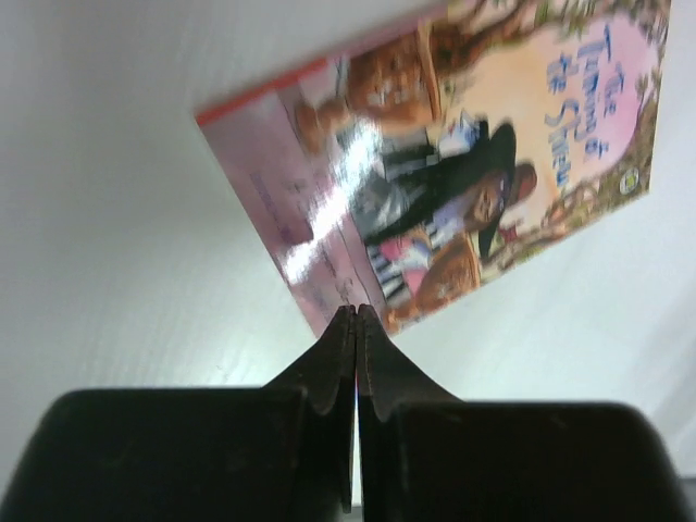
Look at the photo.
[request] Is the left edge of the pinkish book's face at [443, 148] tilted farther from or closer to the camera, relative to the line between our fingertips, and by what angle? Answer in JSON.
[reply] {"direction": "closer", "degrees": 22}
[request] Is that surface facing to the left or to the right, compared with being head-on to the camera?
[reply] right
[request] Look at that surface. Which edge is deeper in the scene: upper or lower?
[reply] lower
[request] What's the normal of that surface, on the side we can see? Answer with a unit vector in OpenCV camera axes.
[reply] x=0.36, y=0.48, z=-0.81
